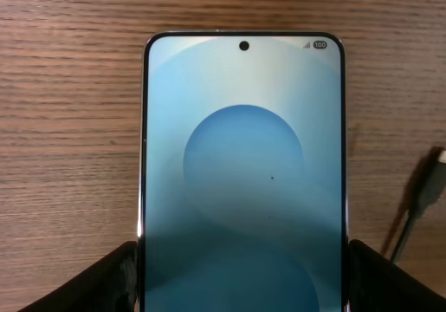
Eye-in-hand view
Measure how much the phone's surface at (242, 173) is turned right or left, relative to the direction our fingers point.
Right by 3 deg.

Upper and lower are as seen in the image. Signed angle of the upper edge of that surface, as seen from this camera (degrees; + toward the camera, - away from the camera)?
6

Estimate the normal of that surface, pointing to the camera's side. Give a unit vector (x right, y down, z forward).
(-0.03, 0.05, -1.00)

